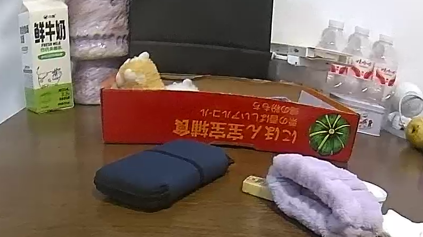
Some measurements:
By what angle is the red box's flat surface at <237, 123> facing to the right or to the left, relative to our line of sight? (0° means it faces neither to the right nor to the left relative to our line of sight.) right by 10°
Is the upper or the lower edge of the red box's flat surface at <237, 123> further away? lower
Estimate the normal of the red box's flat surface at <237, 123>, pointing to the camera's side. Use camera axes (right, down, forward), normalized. [0.11, 0.27, -0.96]
